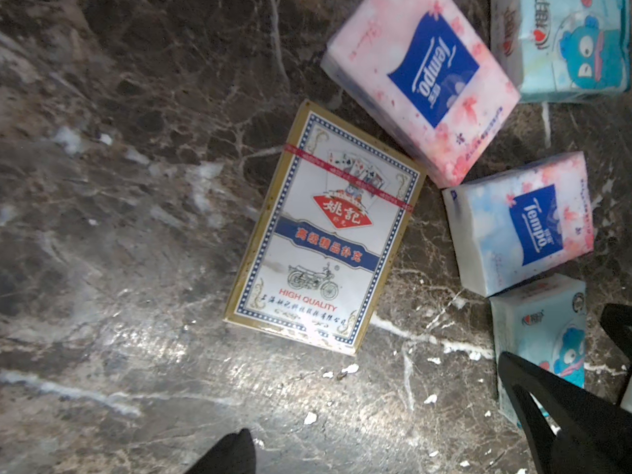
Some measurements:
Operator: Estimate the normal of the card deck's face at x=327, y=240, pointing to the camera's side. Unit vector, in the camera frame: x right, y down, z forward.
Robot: (0.10, 0.12, -0.99)
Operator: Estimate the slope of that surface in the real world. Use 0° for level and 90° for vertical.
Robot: 1 deg
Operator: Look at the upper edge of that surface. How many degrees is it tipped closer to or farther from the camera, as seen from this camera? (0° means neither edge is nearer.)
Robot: closer to the camera by 7 deg
